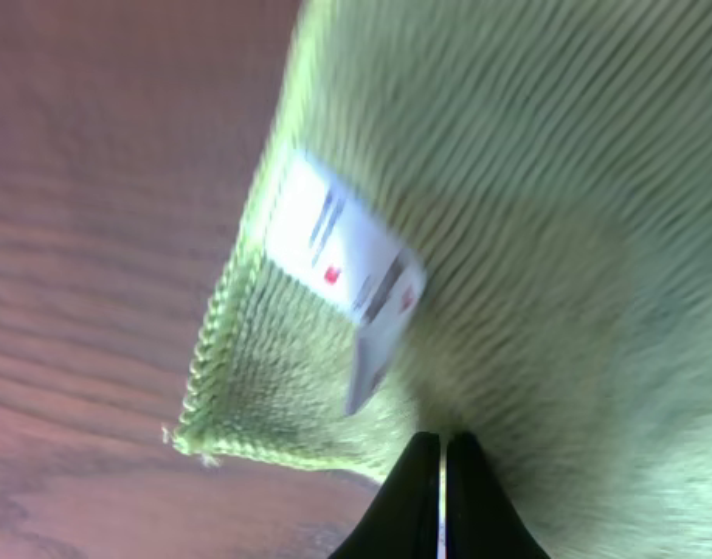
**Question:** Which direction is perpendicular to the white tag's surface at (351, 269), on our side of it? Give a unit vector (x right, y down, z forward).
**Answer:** [-0.36, 0.35, -0.86]

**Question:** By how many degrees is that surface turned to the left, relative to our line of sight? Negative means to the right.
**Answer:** 23

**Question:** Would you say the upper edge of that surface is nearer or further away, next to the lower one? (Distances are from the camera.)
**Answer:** nearer

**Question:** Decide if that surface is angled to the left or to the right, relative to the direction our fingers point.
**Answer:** to the left

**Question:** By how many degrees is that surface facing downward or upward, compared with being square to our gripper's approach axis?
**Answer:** upward by 5°

